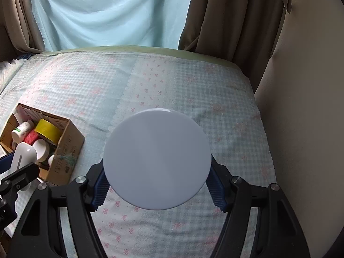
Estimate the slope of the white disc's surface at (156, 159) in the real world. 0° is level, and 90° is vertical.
8 degrees
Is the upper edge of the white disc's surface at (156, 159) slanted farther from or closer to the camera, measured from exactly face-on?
farther
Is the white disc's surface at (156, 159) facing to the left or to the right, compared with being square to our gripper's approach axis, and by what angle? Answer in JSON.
{"direction": "left", "degrees": 5}
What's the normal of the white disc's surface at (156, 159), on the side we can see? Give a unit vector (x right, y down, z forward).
x=0.03, y=-0.37, z=-0.93
